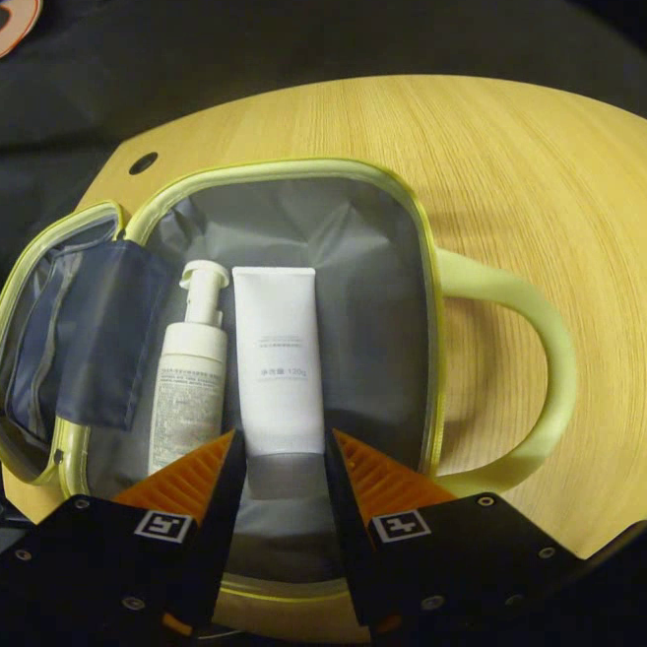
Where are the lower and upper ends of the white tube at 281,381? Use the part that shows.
289,497 and 273,265
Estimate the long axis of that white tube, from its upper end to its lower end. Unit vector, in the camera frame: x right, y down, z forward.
(0.11, 0.93, -0.34)
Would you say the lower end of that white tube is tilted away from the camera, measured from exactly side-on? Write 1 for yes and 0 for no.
0
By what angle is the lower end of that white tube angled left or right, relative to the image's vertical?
4 degrees right.
